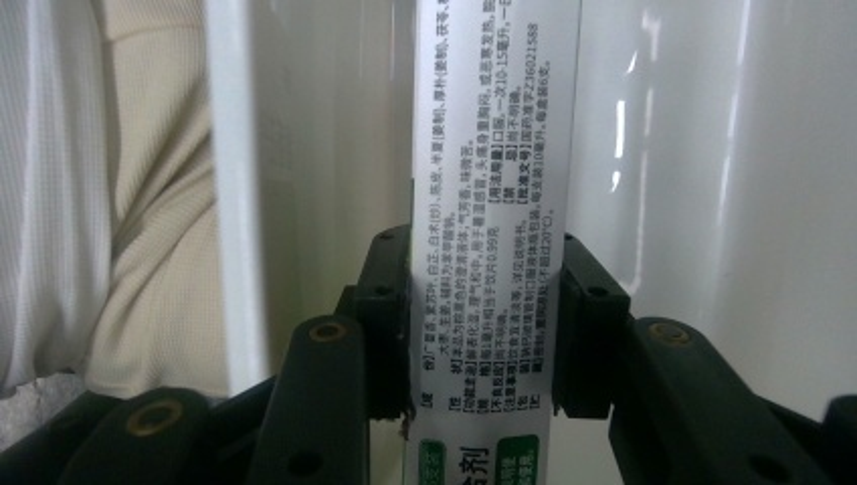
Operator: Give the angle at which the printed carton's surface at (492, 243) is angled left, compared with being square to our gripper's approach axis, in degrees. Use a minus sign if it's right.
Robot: 1
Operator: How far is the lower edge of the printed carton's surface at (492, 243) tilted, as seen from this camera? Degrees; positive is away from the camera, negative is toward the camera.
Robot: 10
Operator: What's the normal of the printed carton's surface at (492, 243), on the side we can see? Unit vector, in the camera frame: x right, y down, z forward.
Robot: (-0.01, 0.16, -0.99)
